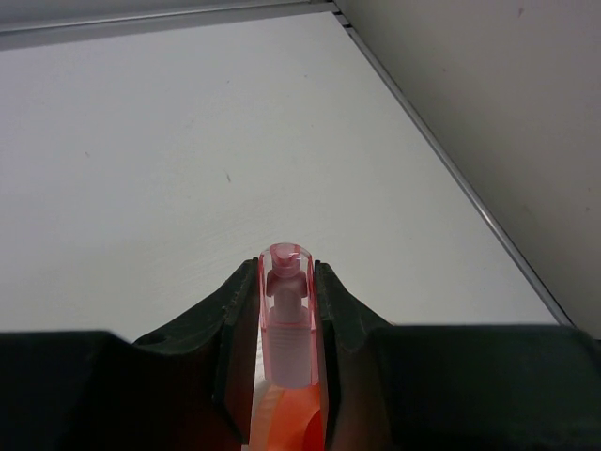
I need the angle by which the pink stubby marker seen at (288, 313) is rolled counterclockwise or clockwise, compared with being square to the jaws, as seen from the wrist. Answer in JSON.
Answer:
{"direction": "none", "degrees": 0}
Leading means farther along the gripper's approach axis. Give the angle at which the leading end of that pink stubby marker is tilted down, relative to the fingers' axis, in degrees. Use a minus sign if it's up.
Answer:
-72
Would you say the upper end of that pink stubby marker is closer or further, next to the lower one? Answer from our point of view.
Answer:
closer
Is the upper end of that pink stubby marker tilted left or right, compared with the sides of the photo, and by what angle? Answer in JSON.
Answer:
{"direction": "left", "degrees": 3}
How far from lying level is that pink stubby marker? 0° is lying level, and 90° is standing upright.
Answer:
54°
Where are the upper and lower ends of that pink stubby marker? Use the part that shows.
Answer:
(285, 243) and (291, 388)
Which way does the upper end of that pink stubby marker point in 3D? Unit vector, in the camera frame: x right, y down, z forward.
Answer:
x=-0.01, y=-0.85, z=-0.52
